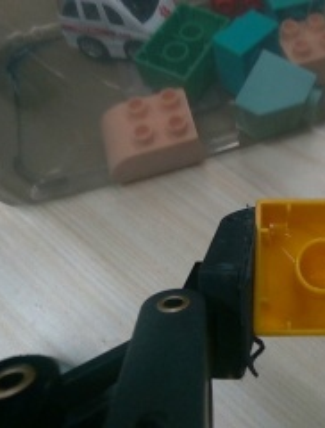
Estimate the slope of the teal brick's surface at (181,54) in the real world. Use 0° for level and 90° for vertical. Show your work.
Normal (right, down, forward): [0.24, 0.90, -0.36]
Up: [-0.26, -0.40, -0.88]
Result: 84 degrees
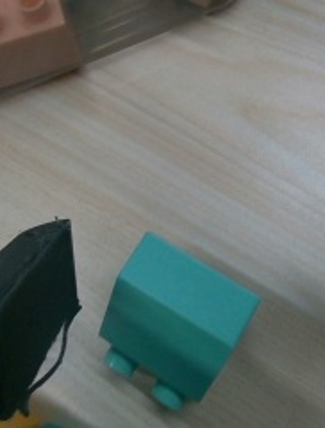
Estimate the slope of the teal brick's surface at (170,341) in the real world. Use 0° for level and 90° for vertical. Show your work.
Normal (right, down, forward): [-0.43, 0.31, -0.85]
Up: [-0.12, -0.31, -0.94]
Result: 41 degrees
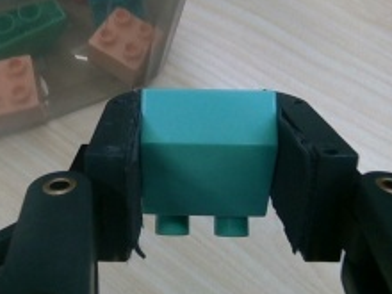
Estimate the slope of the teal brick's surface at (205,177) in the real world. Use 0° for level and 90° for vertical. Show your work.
Normal (right, down, forward): [0.02, 0.48, -0.88]
Up: [0.14, -0.31, -0.94]
Result: 47 degrees
